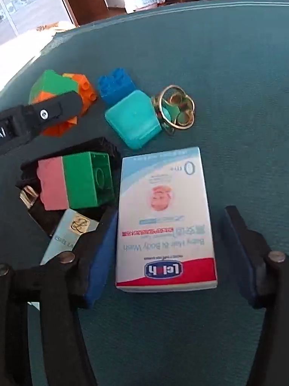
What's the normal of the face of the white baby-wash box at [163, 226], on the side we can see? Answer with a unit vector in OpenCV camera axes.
x=-0.25, y=-0.48, z=-0.84
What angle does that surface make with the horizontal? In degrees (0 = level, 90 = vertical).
6°
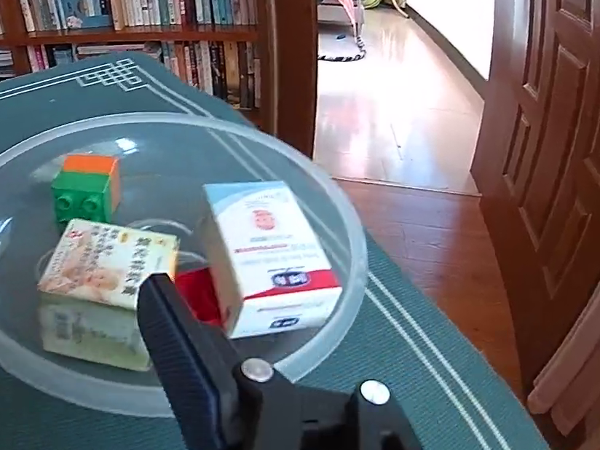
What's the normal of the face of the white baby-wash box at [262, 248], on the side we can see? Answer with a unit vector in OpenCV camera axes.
x=0.25, y=-0.76, z=-0.60
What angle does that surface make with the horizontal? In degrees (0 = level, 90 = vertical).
6°
